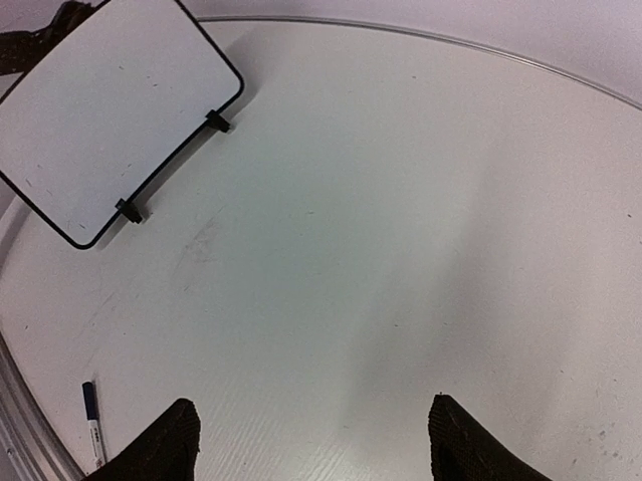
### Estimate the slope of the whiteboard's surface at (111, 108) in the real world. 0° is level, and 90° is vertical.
72°.

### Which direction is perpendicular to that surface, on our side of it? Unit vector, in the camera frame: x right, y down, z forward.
(0.60, 0.40, -0.69)

